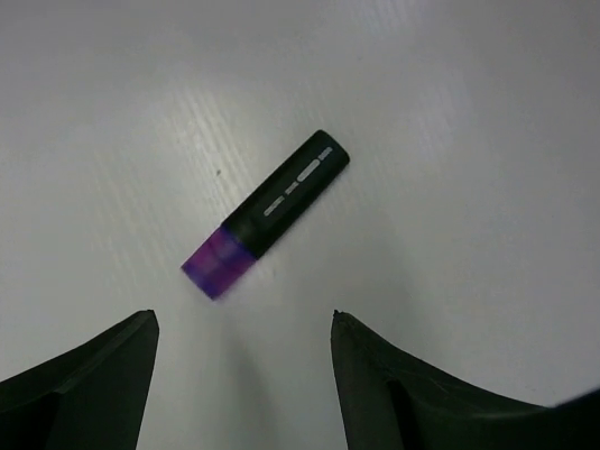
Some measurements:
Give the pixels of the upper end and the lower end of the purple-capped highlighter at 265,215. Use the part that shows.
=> 334,140 and 198,287
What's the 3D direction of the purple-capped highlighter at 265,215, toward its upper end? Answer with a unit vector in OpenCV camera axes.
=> [0.68, -0.73, 0.08]
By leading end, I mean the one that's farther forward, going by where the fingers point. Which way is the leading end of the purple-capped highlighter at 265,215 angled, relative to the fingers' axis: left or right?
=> right
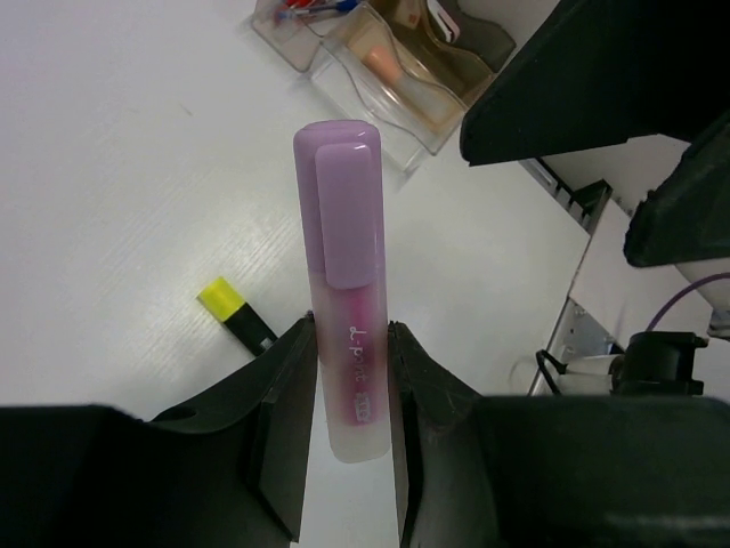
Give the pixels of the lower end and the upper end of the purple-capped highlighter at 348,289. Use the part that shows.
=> 357,461 and 338,120
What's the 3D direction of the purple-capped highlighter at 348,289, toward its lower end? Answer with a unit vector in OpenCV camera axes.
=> [0.03, 0.89, 0.45]
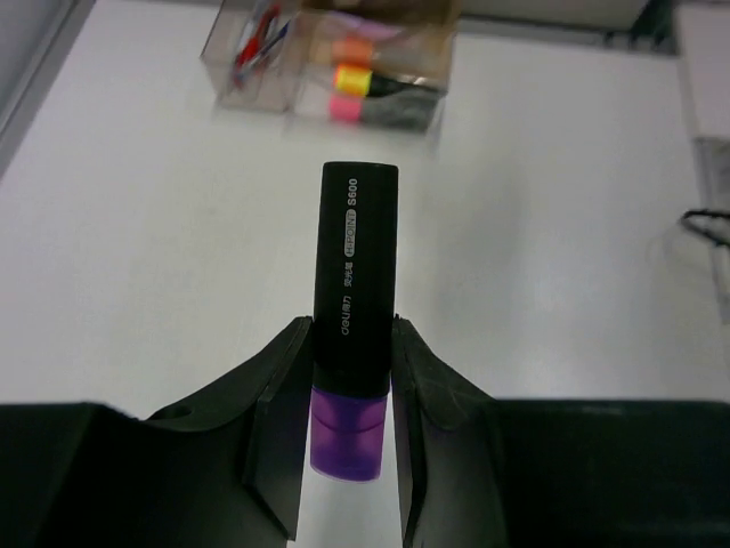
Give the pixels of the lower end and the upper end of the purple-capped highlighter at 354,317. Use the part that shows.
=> 348,481 and 360,162
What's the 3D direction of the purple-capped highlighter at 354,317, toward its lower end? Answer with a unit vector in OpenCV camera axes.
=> [-0.04, 0.99, 0.13]
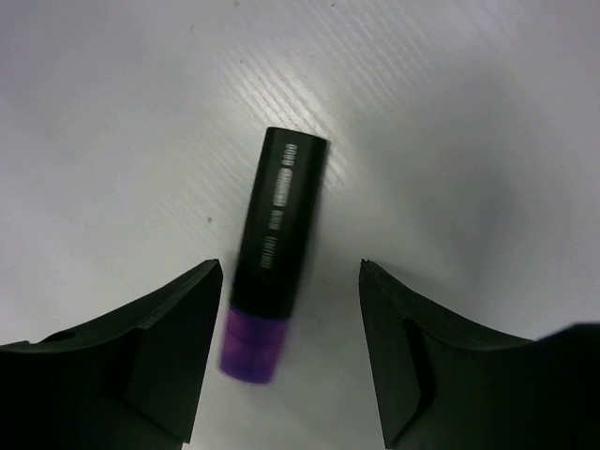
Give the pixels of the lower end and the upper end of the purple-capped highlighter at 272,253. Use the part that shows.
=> 241,380 and 300,132
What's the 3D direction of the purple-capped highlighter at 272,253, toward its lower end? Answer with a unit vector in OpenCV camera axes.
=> [-0.24, 0.95, 0.18]
